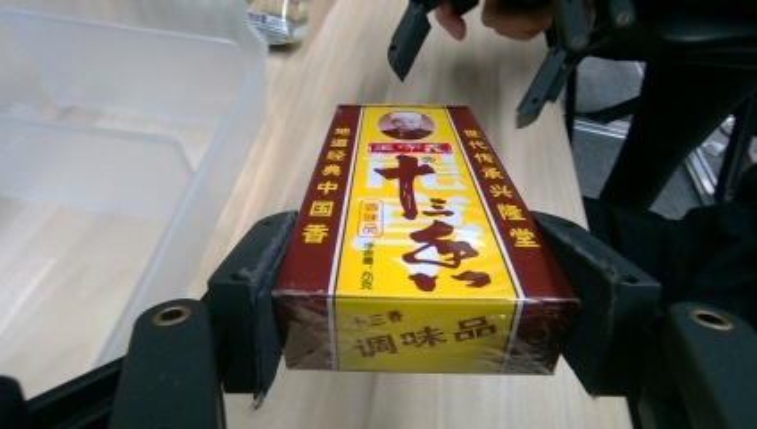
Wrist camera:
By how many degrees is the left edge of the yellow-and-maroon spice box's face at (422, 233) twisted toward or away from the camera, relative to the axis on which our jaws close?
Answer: Toward the camera by 1 deg.
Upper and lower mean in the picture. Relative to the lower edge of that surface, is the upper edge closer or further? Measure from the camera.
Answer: Further.
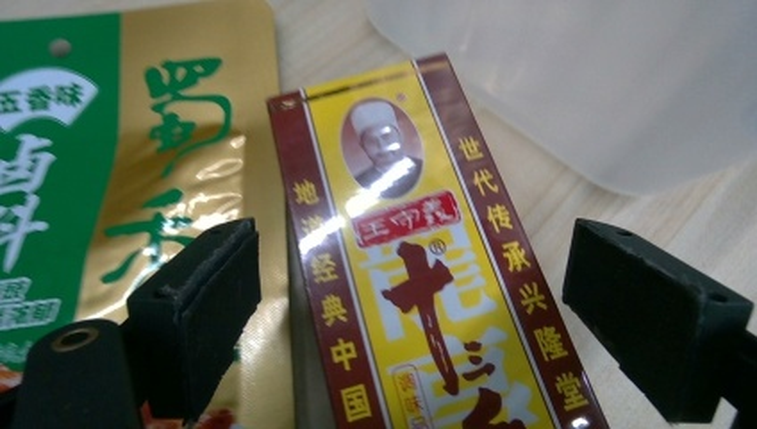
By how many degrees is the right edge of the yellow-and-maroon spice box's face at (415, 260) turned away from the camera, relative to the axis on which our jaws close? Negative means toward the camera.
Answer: -3
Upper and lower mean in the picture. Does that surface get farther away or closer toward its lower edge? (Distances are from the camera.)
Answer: Closer.
